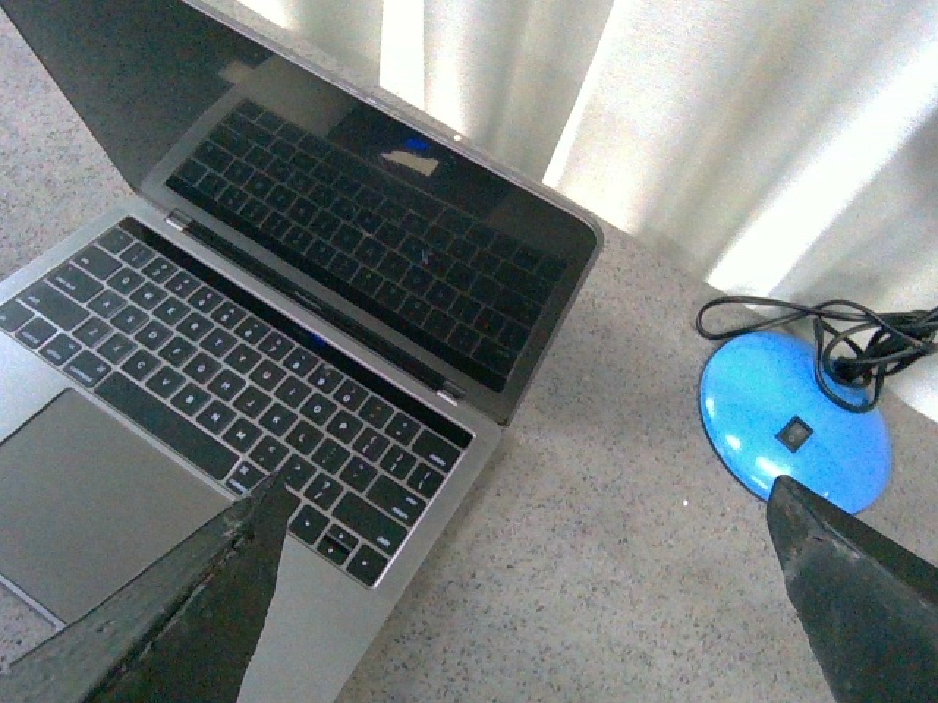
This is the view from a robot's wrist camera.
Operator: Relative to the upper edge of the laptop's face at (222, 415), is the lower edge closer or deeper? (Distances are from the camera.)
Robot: closer
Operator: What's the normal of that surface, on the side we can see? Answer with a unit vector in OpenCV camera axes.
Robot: x=0.16, y=-0.51, z=-0.85
